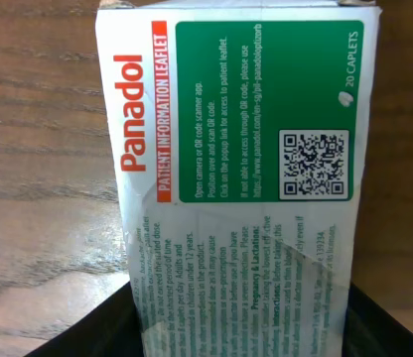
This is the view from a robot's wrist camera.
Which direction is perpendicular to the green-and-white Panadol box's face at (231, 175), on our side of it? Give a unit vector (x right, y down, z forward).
x=-0.12, y=0.19, z=-0.97
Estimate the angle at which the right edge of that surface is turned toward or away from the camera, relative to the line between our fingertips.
1° toward the camera.
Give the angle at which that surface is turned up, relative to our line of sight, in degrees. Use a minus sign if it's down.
-10
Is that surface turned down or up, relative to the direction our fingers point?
Up.
